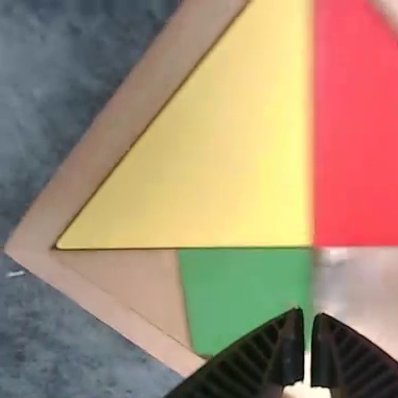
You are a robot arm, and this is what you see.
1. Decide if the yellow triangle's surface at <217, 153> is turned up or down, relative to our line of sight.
Down
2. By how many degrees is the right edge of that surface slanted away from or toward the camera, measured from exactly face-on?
13 deg toward the camera
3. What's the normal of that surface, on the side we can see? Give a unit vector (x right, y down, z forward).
(-0.26, 0.27, -0.93)
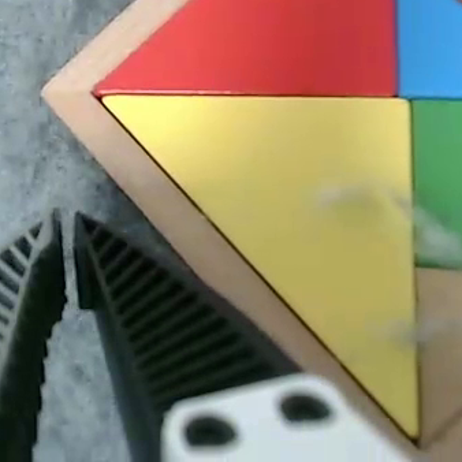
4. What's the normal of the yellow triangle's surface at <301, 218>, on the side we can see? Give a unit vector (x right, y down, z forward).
(-0.06, -0.02, -1.00)
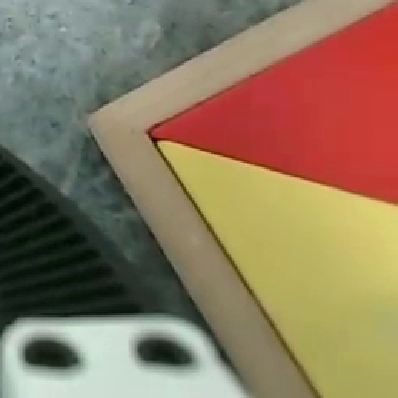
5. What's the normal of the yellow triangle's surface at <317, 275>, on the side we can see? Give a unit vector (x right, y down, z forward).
(0.11, -0.07, -0.99)
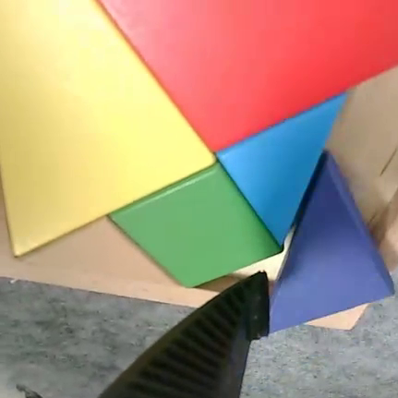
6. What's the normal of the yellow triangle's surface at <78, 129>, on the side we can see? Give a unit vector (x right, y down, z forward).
(-0.16, 0.60, -0.79)
